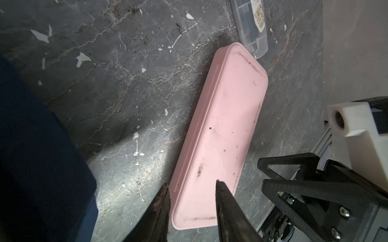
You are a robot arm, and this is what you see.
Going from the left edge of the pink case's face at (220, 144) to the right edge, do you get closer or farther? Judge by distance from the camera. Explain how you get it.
Normal (right, down, forward): [0.52, 0.13, -0.84]
Result: Farther.

